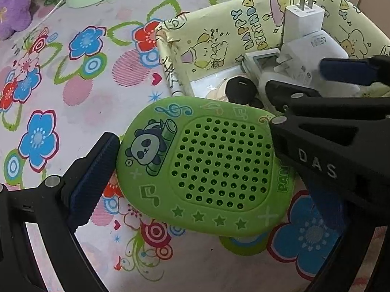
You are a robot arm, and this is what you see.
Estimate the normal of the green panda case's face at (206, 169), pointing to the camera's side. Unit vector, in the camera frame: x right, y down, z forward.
[-0.04, -0.36, -0.93]

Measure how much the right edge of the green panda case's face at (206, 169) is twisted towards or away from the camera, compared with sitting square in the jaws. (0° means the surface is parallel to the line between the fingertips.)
towards by 1 deg

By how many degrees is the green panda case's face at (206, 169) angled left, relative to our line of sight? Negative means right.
0

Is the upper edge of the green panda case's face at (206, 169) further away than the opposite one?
yes

